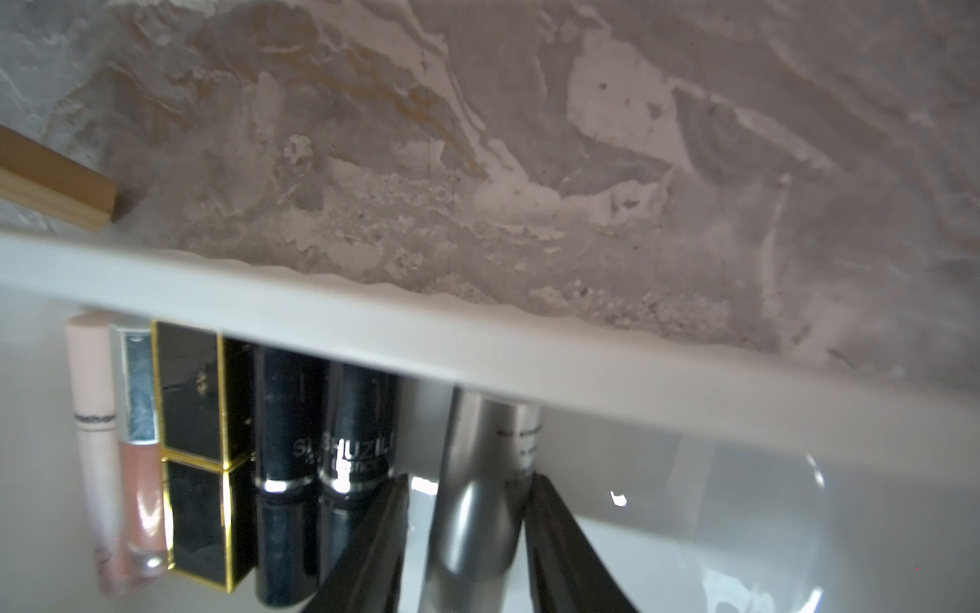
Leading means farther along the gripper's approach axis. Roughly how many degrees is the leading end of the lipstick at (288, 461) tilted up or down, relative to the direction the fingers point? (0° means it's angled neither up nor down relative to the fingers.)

up by 71°

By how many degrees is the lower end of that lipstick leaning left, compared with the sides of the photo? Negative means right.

0

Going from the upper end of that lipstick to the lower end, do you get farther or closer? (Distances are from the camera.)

farther

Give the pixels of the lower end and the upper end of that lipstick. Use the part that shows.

(289, 605) and (287, 343)

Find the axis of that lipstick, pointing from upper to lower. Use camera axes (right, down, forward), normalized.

x=-0.07, y=0.99, z=0.15

